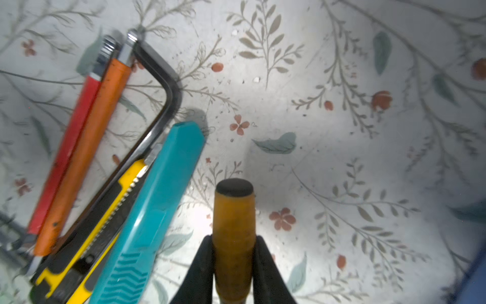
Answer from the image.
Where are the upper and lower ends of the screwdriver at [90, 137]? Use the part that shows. [136, 31] and [32, 274]
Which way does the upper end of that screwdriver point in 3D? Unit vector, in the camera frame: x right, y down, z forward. x=0.53, y=-0.83, z=-0.15
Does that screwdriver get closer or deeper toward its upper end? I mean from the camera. closer
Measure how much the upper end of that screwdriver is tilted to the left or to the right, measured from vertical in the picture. right by 23 degrees
